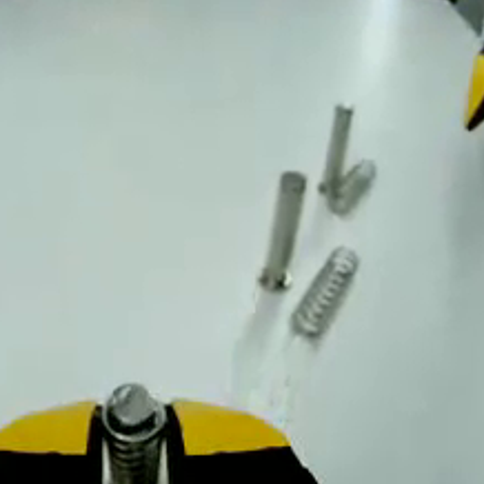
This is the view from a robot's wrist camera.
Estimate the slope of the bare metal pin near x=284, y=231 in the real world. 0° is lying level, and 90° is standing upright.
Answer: 89 degrees
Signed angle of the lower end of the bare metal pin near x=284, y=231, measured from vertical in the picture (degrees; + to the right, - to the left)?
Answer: -11
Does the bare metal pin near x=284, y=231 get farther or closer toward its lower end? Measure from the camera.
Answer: Farther
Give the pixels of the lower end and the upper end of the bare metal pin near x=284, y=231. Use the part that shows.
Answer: x=271, y=290 and x=294, y=172
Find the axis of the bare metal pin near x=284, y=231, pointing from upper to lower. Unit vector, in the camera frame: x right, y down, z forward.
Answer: (-0.10, 0.77, 0.63)
